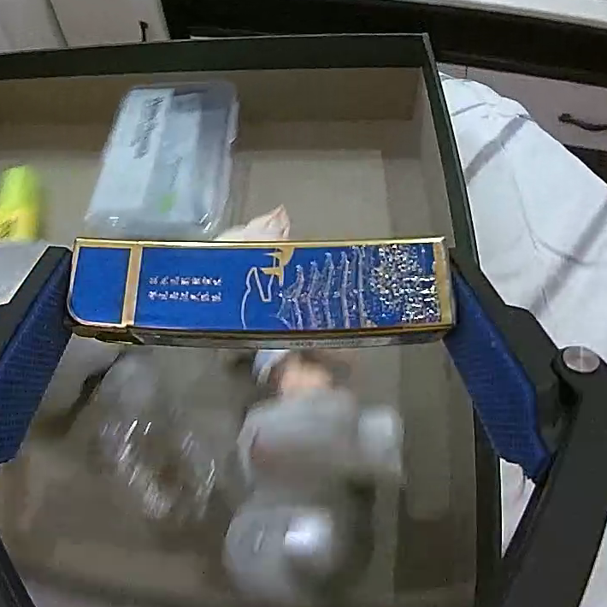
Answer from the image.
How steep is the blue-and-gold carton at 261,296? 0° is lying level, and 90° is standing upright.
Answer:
1 degree
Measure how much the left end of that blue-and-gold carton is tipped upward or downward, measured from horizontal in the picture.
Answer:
Down by 1 degree
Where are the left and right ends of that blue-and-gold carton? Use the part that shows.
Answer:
68,289 and 453,286
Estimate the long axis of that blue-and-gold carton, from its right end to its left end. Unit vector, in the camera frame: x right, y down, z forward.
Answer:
[-1.00, 0.02, 0.00]
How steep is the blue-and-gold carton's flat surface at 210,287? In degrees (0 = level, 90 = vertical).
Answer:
8 degrees
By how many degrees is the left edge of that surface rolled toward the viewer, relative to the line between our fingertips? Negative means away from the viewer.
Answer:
-6
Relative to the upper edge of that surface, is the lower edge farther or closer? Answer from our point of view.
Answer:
Closer
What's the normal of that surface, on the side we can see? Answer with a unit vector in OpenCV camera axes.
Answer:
[-0.02, -0.28, -0.96]
